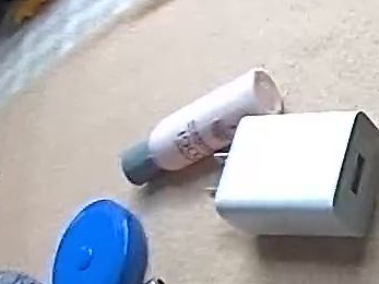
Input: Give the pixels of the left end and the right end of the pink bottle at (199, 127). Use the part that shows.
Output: (125, 176) and (274, 81)
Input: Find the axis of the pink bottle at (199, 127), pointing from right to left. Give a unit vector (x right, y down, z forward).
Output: [-0.71, 0.41, 0.57]
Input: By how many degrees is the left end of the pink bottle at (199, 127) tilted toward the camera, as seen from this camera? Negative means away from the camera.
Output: -34
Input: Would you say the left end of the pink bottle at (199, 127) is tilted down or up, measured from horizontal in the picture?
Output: down
